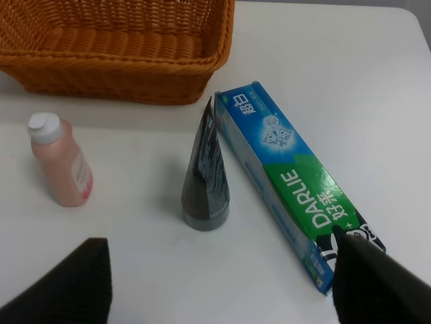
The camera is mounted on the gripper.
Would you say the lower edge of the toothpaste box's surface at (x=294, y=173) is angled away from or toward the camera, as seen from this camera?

Toward the camera.

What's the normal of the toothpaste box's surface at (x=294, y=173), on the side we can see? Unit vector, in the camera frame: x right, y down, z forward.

[0.04, -0.59, -0.80]

